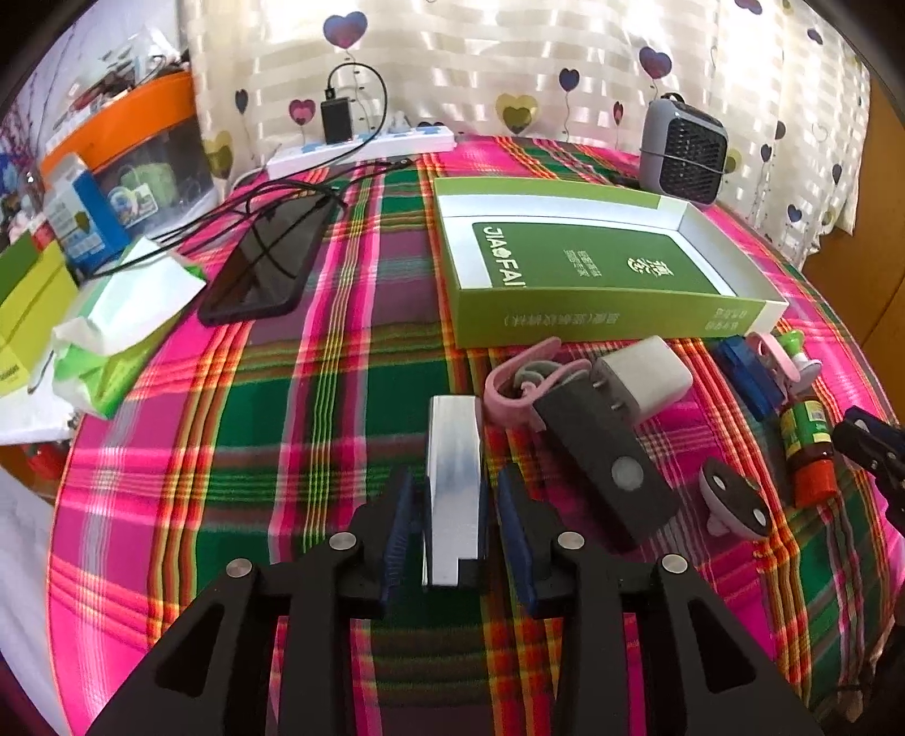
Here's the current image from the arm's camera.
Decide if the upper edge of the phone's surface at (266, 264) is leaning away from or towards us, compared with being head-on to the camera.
away from us
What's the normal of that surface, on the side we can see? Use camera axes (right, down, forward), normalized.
x=0.01, y=-0.62, z=-0.78
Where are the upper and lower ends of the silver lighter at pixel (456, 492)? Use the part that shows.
(458, 395) and (455, 587)
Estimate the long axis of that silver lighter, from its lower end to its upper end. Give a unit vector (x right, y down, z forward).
x=0.02, y=-0.83, z=0.56
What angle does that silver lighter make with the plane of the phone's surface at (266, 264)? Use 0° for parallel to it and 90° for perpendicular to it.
4°
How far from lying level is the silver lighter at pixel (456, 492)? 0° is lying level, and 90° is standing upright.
5°
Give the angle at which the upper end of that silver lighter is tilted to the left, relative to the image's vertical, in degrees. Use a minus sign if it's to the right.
-1
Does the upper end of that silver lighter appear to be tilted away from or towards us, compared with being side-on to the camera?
away from us
